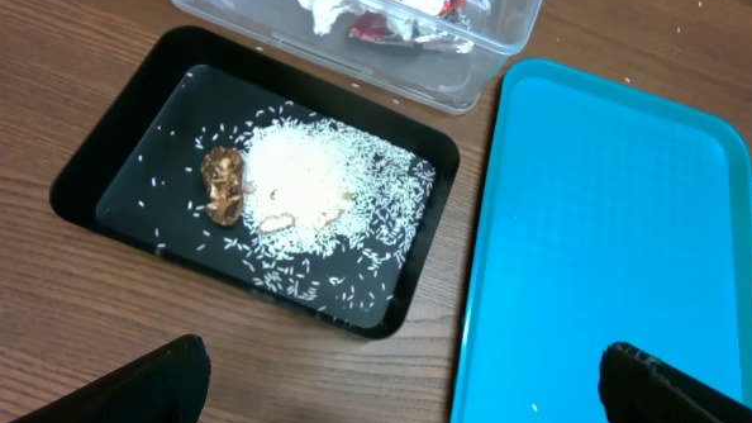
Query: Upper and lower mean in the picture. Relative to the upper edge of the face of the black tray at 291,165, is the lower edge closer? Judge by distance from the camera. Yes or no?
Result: Yes.
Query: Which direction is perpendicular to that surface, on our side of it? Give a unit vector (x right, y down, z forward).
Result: x=0.13, y=-0.28, z=-0.95
